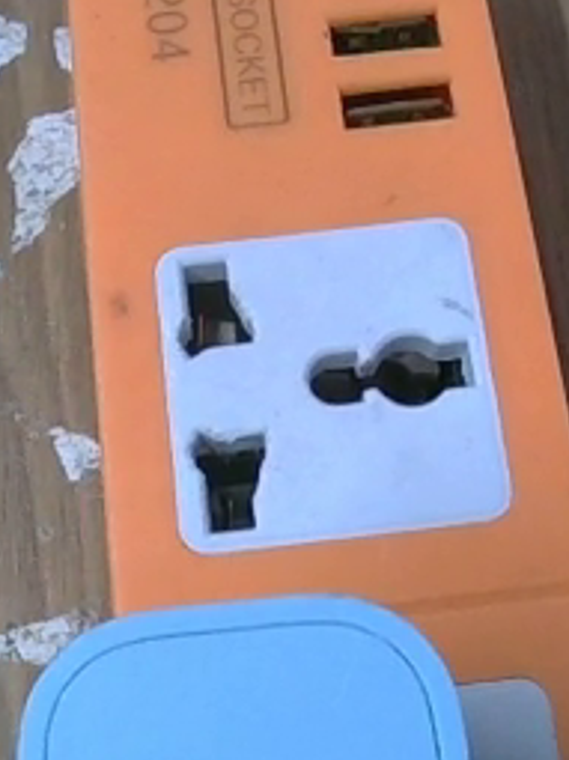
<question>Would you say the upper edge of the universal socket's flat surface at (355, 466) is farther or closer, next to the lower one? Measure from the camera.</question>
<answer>Farther</answer>
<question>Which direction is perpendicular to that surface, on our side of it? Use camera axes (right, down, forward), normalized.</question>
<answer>[-0.03, -0.37, -0.93]</answer>
